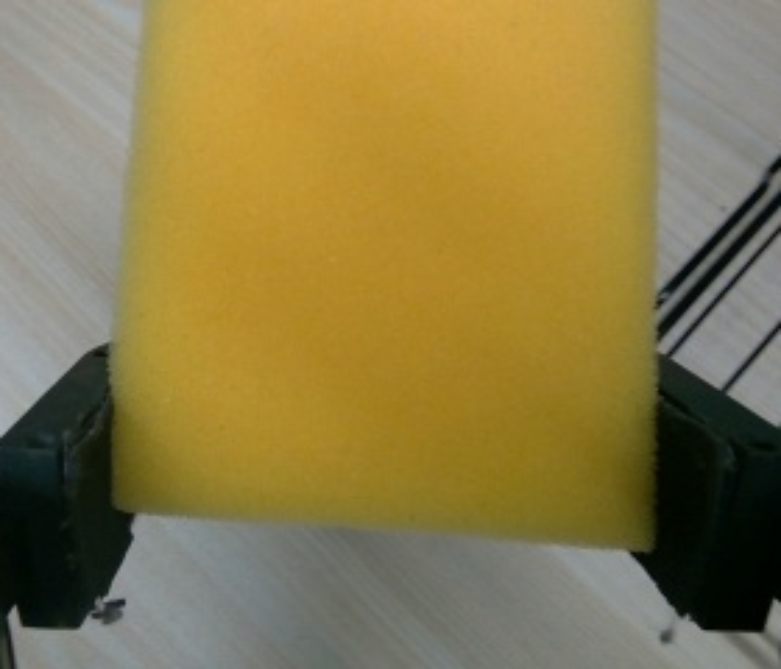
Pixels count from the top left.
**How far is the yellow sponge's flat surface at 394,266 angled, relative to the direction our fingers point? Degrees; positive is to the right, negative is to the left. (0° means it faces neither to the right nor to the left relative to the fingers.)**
-2

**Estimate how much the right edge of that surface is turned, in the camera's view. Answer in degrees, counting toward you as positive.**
-6

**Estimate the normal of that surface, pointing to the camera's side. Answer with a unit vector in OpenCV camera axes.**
x=0.10, y=0.00, z=-1.00

